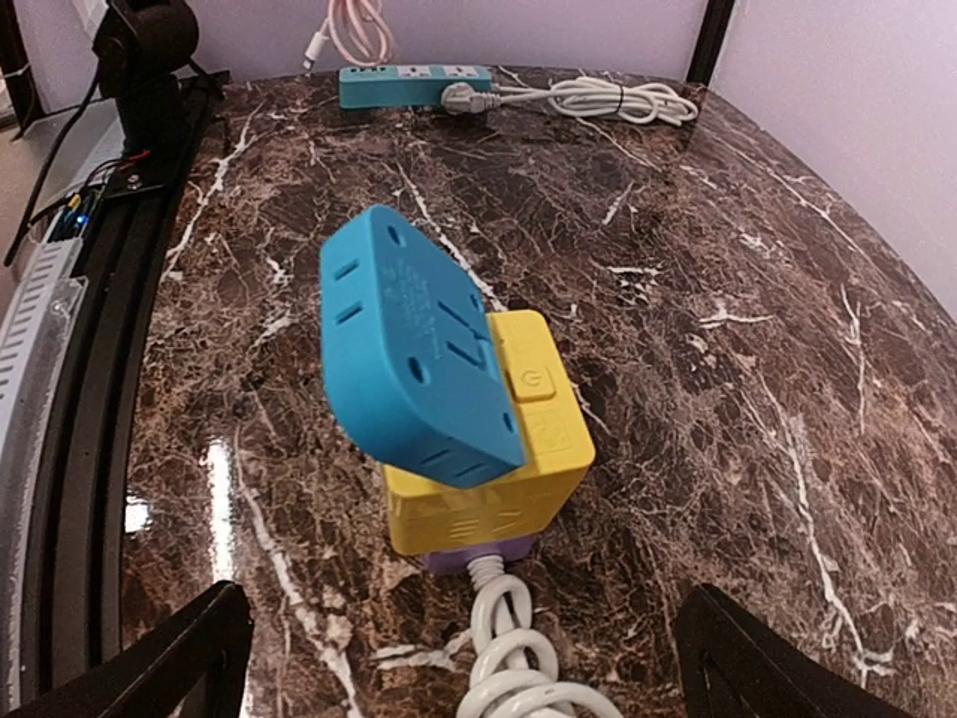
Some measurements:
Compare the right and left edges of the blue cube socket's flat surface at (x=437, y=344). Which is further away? the right edge
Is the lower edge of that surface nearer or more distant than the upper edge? nearer
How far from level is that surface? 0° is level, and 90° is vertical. 49 degrees
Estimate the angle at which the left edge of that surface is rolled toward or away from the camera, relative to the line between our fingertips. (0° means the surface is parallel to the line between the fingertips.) toward the camera by 54 degrees
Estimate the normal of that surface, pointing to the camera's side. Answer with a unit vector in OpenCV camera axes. [0.81, -0.46, -0.36]
